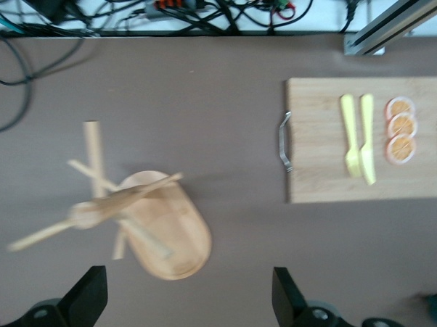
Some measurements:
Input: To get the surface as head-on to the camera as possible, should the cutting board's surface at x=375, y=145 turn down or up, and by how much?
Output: Turn it down by 4°
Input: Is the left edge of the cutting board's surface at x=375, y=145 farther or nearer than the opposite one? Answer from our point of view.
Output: Nearer
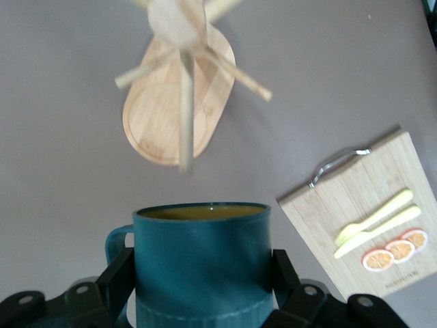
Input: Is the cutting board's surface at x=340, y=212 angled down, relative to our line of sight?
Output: Yes
